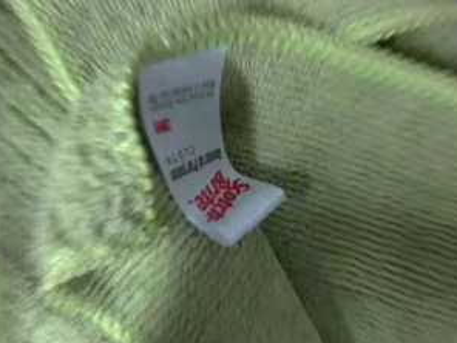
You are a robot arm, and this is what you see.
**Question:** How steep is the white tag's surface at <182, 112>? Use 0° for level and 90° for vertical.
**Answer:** 24°.

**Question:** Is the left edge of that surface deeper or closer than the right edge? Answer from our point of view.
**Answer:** Closer.

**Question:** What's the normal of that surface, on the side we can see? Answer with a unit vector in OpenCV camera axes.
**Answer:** (0.42, -0.07, -0.91)

